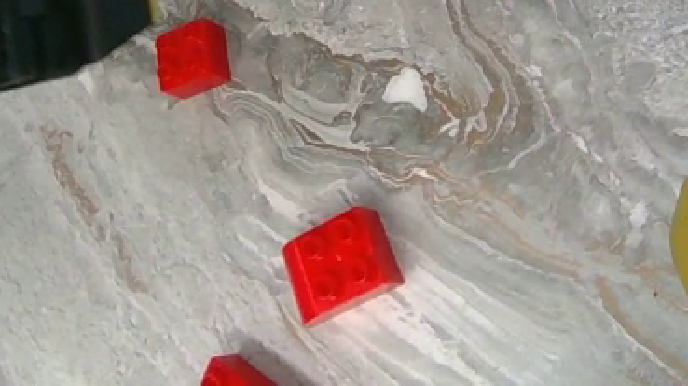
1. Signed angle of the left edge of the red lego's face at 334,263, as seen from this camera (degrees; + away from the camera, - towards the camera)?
27
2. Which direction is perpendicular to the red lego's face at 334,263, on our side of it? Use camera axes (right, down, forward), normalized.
(-0.44, -0.02, -0.90)
